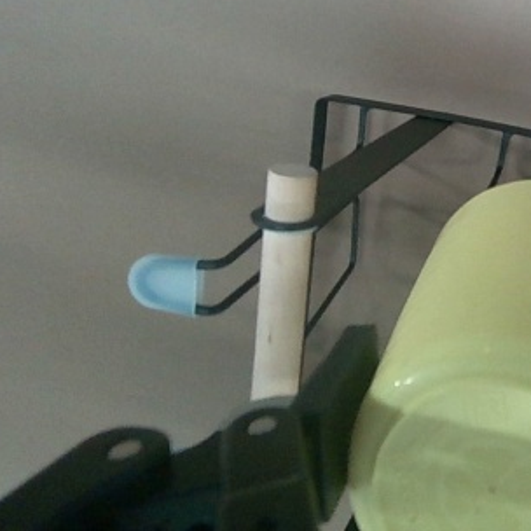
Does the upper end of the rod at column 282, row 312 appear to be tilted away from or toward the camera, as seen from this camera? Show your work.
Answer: Ends: upper column 291, row 228; lower column 272, row 401
Axis, lower to upper (right, down, forward): [0.07, -0.97, -0.23]
Result: toward the camera
